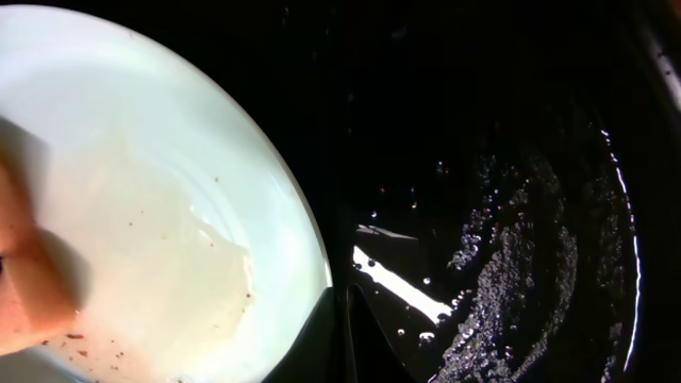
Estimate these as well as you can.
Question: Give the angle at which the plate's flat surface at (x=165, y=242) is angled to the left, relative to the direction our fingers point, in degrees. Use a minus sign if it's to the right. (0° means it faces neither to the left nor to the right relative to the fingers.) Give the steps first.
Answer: Normal (right, down, forward): [-0.16, 0.28, -0.95]
Fingers: [0.00, -0.42, 0.91]
Result: 10

